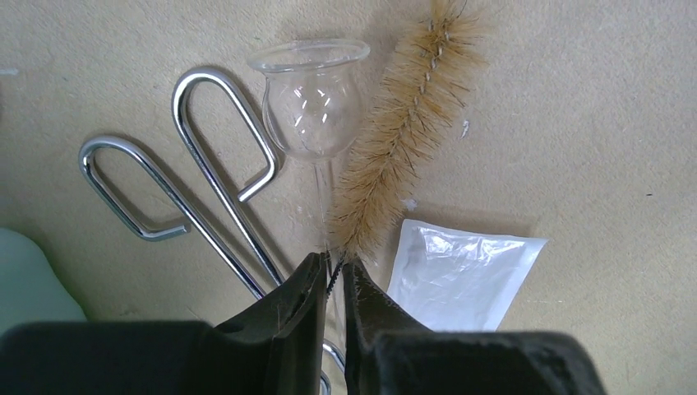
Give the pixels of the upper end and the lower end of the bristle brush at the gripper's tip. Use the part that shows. 458,0 and 345,261
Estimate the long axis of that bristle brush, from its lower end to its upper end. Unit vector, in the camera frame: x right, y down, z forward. x=0.33, y=-0.84, z=-0.44
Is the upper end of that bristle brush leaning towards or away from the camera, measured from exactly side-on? towards
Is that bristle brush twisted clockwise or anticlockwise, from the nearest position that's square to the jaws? clockwise
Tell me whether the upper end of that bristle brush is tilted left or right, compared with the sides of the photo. right
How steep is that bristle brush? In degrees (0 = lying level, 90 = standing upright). 1°
